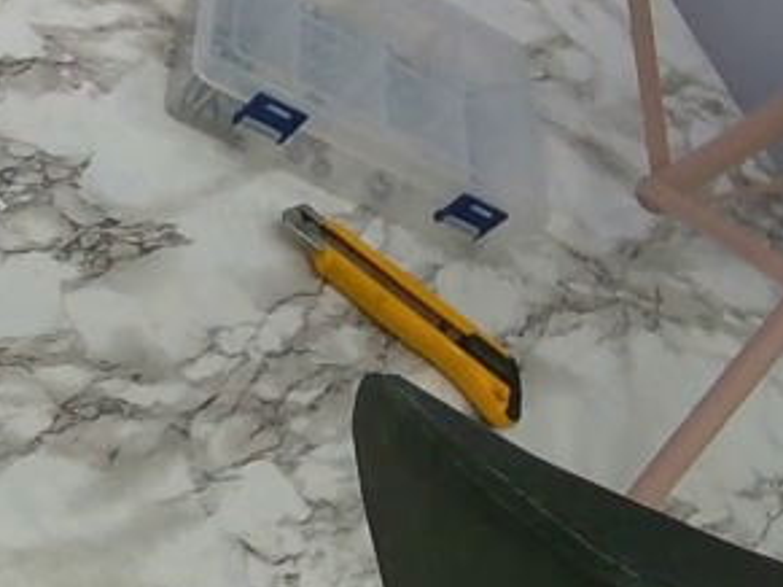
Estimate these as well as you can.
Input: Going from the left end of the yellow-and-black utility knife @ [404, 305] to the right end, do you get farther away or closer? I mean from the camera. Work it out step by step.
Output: Ends: right [528, 407]; left [286, 210]
Axis, left to right (right, down, forward): [0.74, 0.62, 0.26]
Result: farther away
